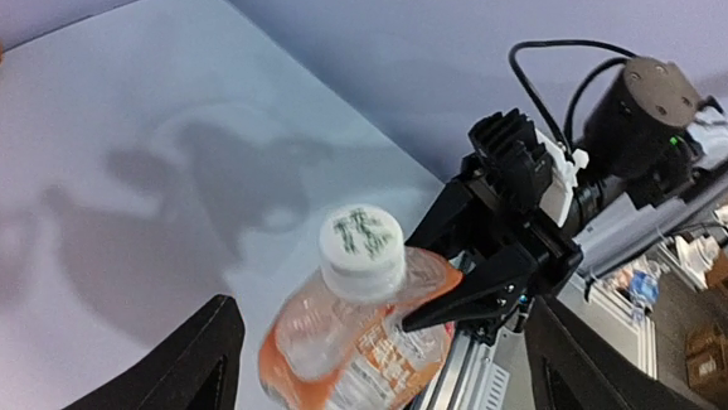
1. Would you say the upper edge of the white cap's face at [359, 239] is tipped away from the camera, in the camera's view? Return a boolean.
True
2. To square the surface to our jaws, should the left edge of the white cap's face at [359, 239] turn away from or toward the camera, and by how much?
Turn it 2 degrees toward the camera
